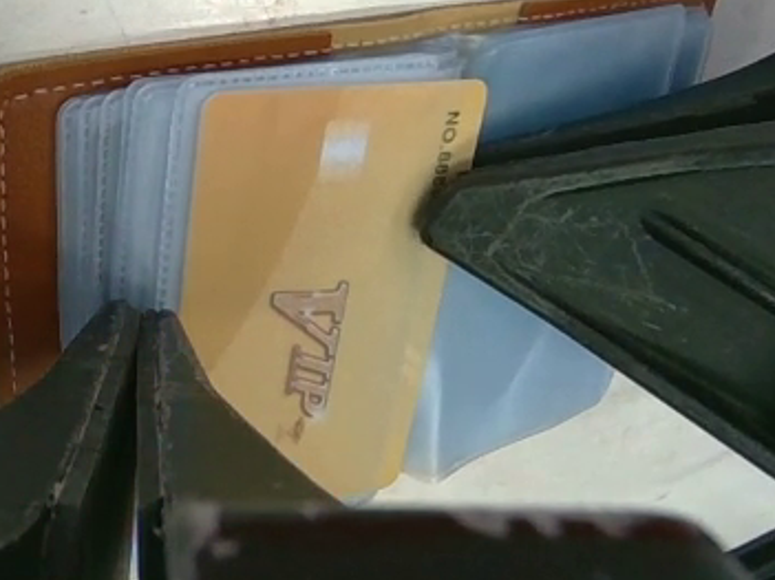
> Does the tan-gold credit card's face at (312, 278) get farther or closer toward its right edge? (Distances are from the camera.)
Farther
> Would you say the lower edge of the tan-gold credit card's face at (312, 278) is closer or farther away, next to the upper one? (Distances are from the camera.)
Farther away
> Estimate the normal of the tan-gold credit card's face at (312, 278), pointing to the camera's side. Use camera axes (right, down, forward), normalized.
[0.60, 0.44, -0.67]
